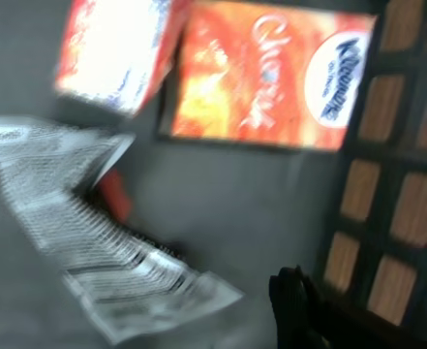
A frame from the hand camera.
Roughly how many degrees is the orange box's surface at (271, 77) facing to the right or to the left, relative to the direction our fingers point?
Right by 4 degrees.
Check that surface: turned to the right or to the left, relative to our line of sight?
Right.
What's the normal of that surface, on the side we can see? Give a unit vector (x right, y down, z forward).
x=0.35, y=0.18, z=-0.92
